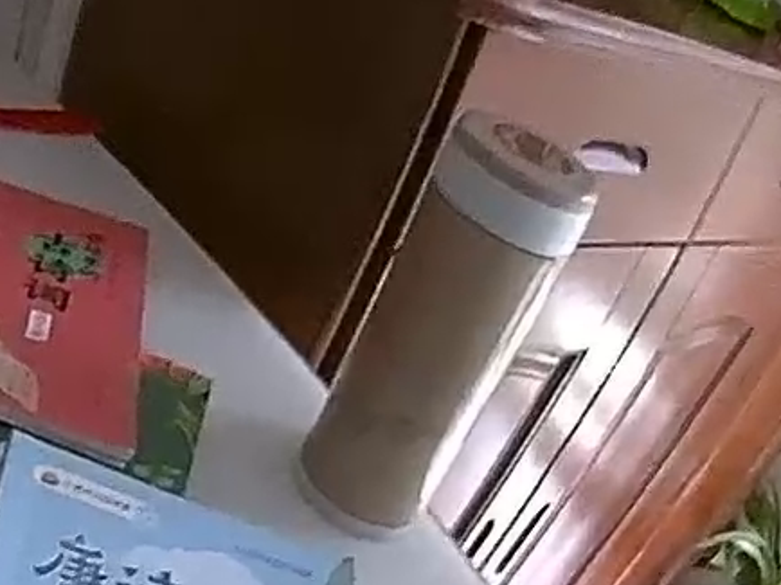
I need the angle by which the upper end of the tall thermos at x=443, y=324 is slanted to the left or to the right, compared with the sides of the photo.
26° to the right
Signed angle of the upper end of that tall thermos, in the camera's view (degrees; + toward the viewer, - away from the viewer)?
30
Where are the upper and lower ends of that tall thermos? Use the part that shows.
x=534, y=128 and x=342, y=517
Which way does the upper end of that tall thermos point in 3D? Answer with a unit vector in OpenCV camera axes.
x=0.38, y=-0.79, z=-0.47
